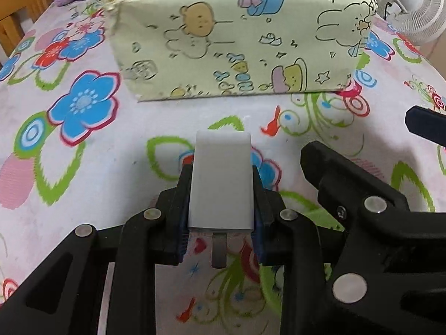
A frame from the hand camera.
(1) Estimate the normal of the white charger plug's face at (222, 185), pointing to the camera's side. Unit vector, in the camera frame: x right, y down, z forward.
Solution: x=0.03, y=-0.35, z=-0.93
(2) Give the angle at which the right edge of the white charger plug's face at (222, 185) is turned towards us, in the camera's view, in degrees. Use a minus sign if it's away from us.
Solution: -2
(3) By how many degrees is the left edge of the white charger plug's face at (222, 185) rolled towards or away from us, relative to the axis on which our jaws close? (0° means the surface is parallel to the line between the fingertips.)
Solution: 0 degrees
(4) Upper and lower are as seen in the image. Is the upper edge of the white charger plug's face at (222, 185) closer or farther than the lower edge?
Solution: farther
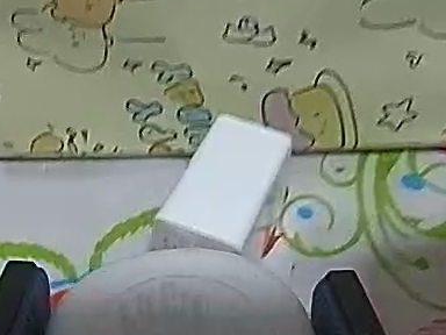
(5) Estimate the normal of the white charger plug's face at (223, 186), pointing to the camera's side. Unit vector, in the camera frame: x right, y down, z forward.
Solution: x=0.06, y=-0.64, z=-0.76
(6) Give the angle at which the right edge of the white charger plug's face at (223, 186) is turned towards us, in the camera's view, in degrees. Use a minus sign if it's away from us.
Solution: -4
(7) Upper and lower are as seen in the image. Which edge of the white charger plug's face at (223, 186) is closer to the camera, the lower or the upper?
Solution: lower
